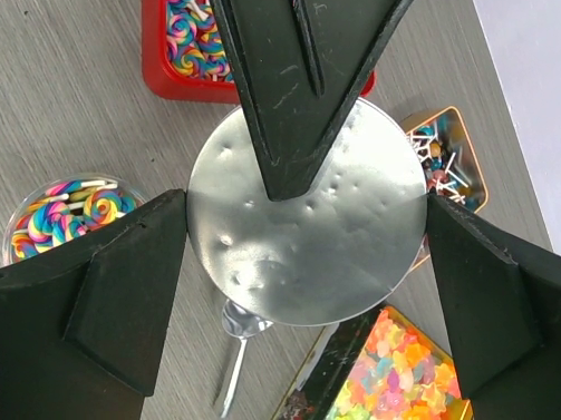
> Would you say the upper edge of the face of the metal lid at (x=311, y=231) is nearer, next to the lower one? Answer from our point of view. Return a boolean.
true
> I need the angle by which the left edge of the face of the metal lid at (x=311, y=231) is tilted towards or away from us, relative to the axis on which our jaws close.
0 degrees
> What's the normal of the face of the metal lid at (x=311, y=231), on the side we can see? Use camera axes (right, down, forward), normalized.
(-0.09, 0.19, -0.98)
